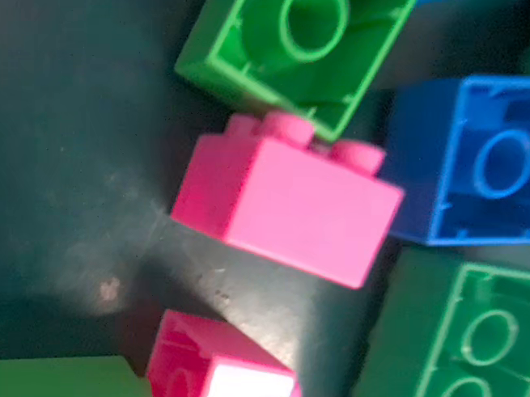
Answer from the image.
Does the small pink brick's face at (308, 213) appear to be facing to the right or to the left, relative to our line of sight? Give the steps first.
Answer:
Normal (right, down, forward): [0.44, 0.20, -0.87]
Result: right
